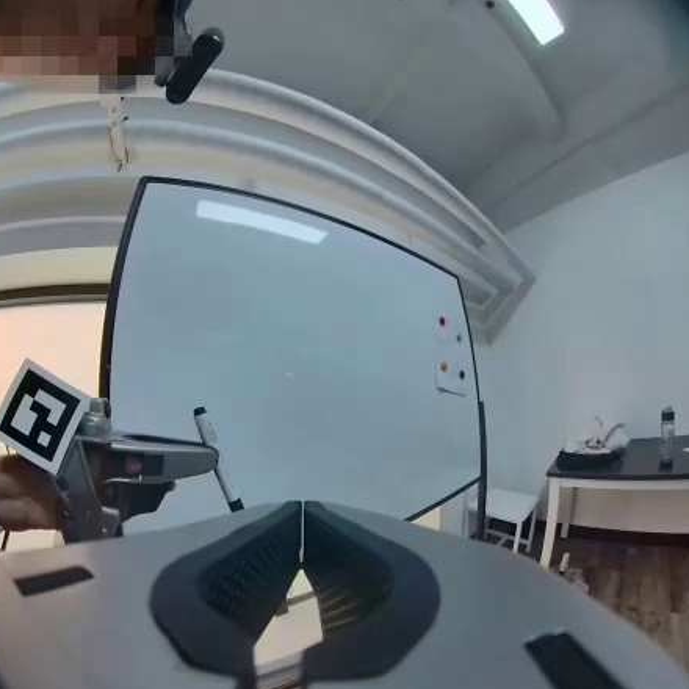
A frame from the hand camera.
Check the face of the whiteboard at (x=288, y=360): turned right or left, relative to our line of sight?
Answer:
right
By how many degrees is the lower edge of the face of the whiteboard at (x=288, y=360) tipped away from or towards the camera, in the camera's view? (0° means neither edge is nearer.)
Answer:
14 degrees towards
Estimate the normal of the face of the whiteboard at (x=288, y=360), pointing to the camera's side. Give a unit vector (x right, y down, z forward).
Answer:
x=0.59, y=-0.26, z=-0.77
